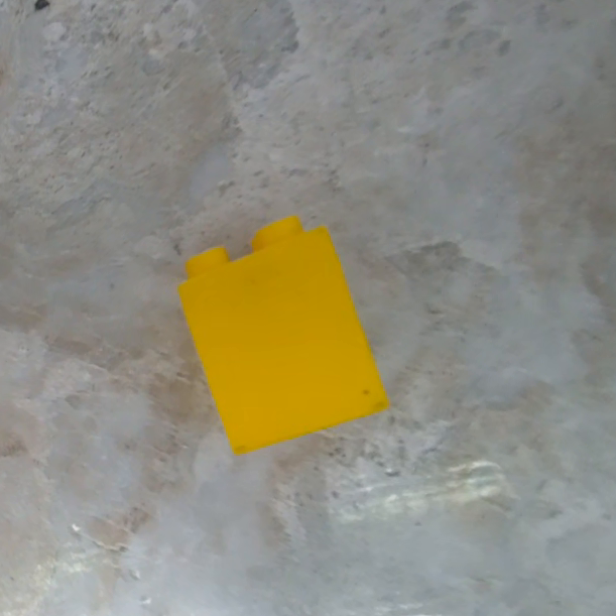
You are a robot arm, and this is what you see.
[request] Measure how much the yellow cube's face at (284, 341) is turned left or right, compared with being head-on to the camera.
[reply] 6° right
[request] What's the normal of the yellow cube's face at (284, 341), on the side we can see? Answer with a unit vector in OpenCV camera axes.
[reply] [0.13, -0.01, -0.99]
